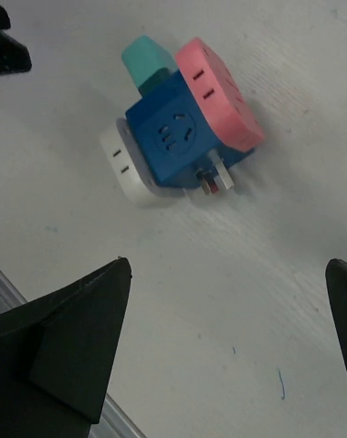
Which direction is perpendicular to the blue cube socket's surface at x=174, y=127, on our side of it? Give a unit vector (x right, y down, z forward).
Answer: [-0.49, 0.06, -0.87]
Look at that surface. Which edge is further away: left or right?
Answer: left
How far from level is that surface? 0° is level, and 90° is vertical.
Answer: 1 degree
